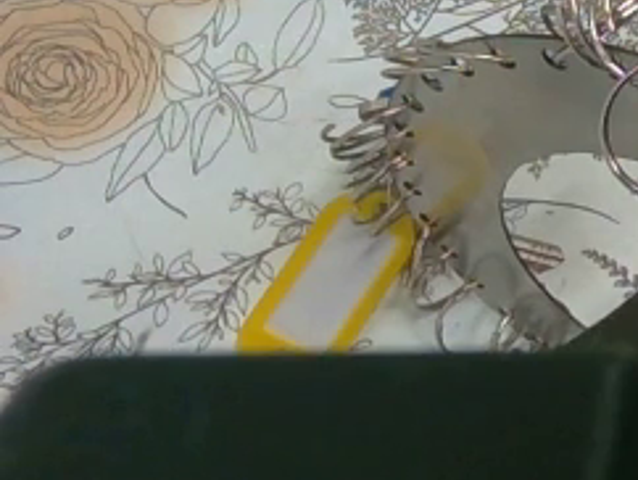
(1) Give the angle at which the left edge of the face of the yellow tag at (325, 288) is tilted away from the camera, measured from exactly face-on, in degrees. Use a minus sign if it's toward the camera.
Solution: 0
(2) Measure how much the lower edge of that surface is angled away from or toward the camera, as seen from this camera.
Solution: toward the camera by 4°
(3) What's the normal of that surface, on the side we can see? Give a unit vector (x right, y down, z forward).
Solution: [-0.01, -0.10, -0.99]
